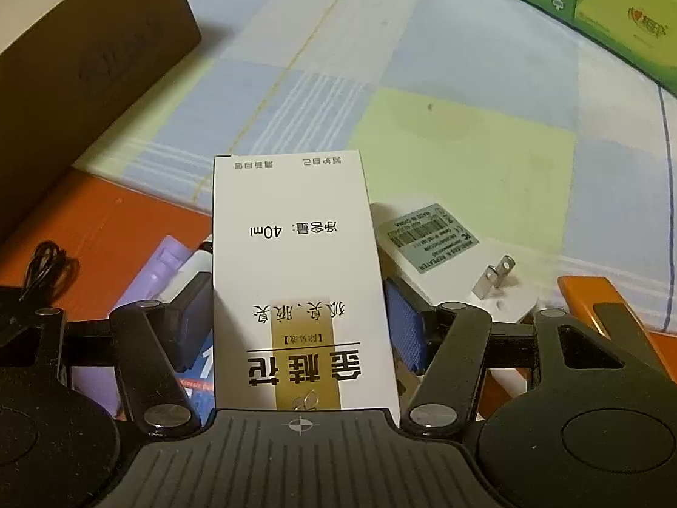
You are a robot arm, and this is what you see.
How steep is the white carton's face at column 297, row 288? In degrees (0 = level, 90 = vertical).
14°
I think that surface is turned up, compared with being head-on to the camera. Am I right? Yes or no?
yes
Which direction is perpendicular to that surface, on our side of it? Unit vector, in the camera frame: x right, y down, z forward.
x=0.11, y=-0.39, z=-0.91
